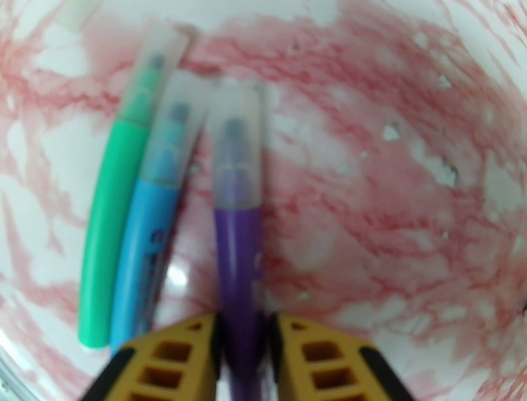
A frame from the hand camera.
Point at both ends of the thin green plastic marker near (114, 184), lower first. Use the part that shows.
(95, 348) and (170, 26)

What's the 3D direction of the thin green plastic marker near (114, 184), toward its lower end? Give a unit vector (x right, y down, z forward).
x=-0.28, y=0.96, z=0.04

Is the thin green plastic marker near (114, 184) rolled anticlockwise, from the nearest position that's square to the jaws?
no

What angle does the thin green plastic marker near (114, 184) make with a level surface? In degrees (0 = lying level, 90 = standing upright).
3°

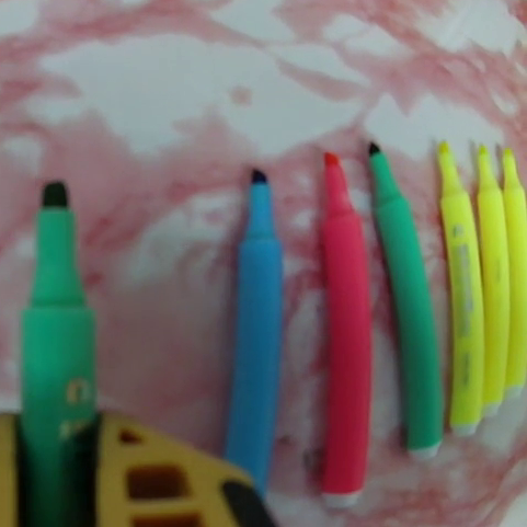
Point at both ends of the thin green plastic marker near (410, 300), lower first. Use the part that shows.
(418, 460) and (373, 142)

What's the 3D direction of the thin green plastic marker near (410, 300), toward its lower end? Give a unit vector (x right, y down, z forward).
x=0.17, y=0.97, z=-0.18

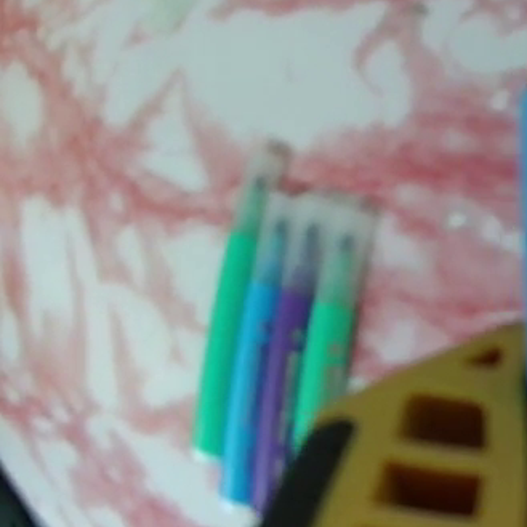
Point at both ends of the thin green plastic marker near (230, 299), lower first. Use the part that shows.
(204, 455) and (270, 141)

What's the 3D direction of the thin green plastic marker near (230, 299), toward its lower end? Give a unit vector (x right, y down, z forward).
x=-0.27, y=0.96, z=-0.04

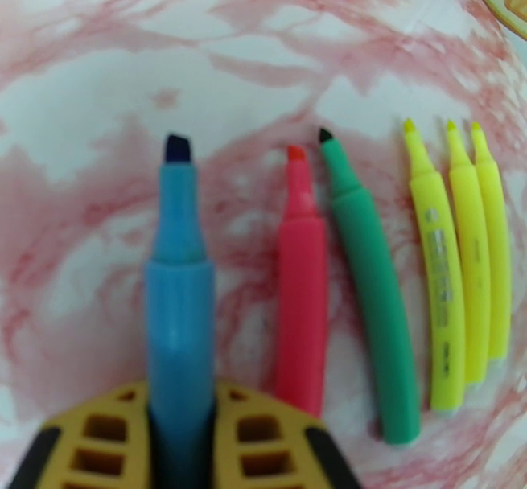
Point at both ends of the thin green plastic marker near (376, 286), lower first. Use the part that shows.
(401, 445) and (320, 129)

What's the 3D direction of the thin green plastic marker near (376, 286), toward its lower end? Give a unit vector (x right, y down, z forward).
x=0.30, y=0.95, z=-0.12

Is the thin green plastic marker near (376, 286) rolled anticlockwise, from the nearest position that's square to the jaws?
yes

